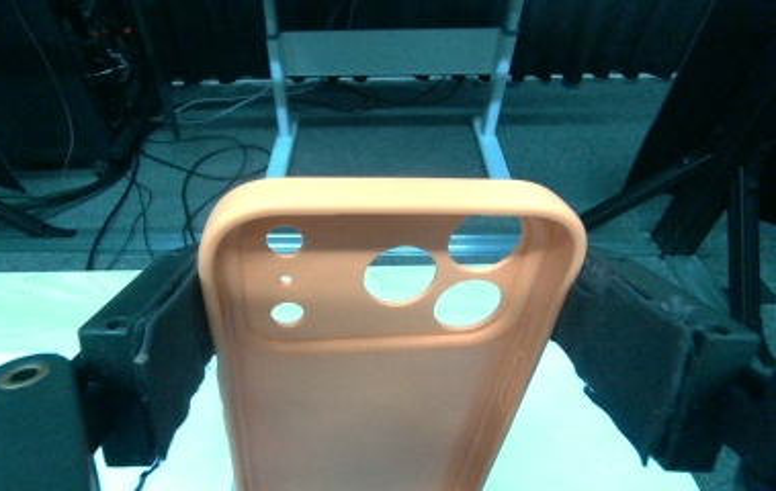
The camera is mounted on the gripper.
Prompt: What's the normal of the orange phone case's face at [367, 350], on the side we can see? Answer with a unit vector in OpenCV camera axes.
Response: [0.15, 0.48, -0.86]

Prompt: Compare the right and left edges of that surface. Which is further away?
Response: the right edge

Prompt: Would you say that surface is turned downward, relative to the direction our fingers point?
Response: yep

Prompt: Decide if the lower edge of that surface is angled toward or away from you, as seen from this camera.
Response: away from me

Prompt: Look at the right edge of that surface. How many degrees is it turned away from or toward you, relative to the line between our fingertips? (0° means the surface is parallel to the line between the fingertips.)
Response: away from me by 3°

